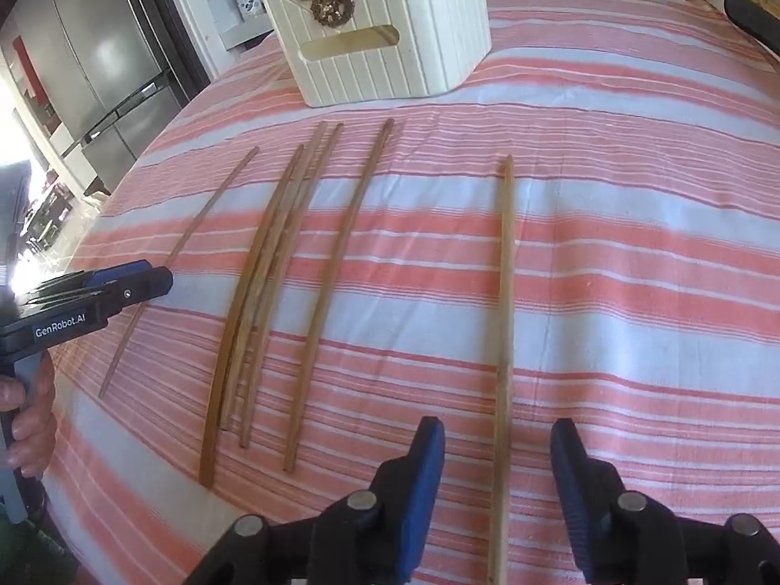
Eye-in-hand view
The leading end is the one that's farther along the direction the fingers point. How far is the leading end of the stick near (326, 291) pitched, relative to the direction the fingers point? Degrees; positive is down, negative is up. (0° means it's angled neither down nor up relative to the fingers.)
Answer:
-47
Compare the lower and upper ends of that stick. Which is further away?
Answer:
upper
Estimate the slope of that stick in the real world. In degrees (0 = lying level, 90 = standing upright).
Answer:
1 degree
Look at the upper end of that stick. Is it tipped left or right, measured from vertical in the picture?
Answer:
right
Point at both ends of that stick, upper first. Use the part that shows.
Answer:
(390, 118) and (287, 471)
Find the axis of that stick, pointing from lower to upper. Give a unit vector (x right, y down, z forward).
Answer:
(0.17, -0.84, 0.52)
